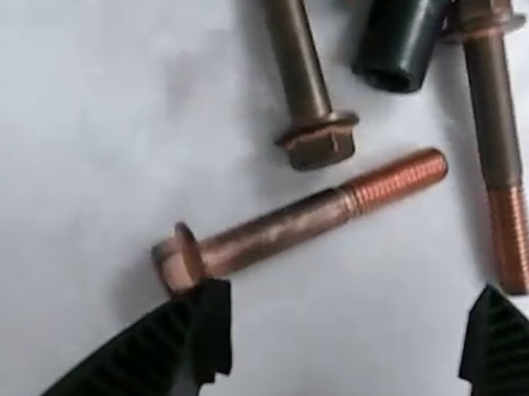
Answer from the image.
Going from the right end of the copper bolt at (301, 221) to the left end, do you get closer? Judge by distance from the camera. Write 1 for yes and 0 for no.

1

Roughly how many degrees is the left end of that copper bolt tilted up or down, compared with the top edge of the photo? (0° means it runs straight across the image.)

22 degrees down

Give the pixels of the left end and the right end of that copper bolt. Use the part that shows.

(160, 279) and (446, 161)

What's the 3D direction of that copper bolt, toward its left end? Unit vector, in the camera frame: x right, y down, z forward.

(-0.90, 0.36, -0.25)

